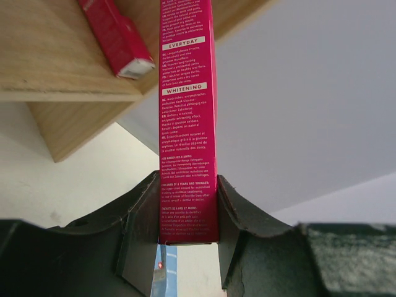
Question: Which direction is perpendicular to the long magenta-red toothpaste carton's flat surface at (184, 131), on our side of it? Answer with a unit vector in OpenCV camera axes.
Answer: x=-0.23, y=-0.22, z=-0.95

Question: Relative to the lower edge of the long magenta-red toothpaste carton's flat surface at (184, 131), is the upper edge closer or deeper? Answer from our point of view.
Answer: Deeper.

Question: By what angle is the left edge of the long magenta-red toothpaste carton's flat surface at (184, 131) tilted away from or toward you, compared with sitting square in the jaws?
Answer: 13° away from me.

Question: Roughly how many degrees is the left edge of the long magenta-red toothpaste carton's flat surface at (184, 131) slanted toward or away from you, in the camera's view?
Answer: 17° away from me.

